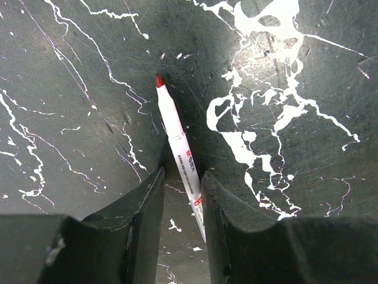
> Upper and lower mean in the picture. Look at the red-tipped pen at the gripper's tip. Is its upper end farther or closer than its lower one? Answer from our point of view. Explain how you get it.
Ends: upper 158,73; lower 207,241
Axis, lower to upper (right, down, forward): x=-0.22, y=-0.83, z=-0.51
Result: closer
